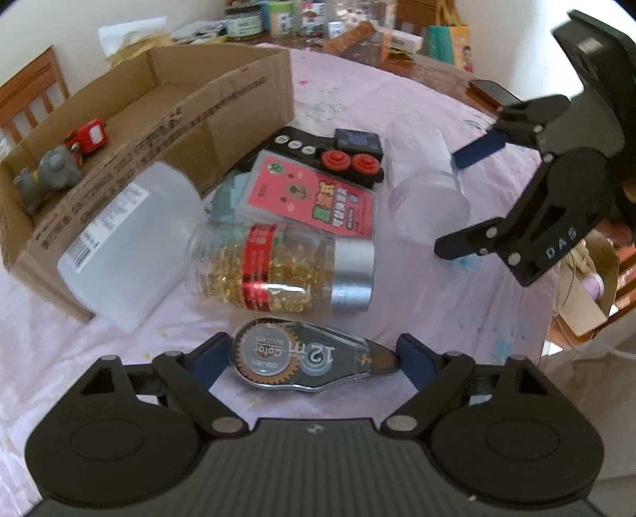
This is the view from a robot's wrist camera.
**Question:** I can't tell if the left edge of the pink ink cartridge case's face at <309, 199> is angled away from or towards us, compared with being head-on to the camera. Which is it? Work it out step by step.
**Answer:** Normal (right, down, forward): [0.34, -0.47, -0.81]
Result: Towards us.

